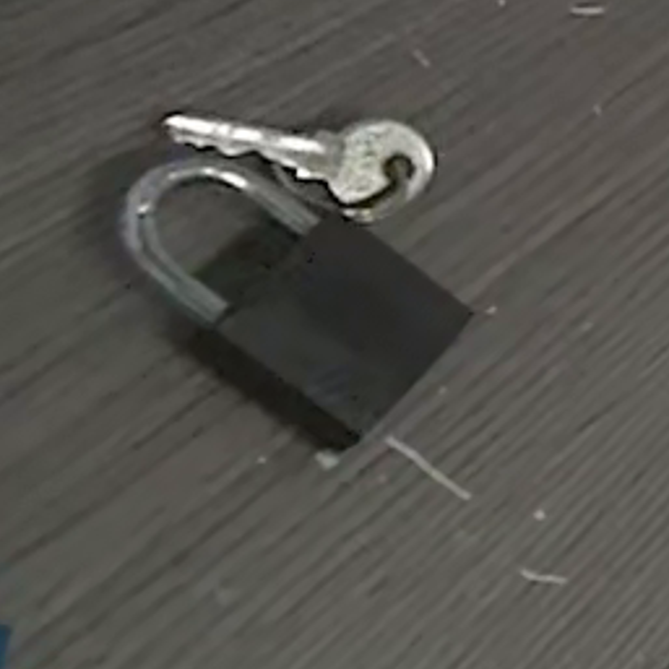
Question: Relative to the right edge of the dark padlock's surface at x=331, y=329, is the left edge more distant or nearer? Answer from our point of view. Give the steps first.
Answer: Normal (right, down, forward): [0.44, -0.39, -0.81]
Result: nearer

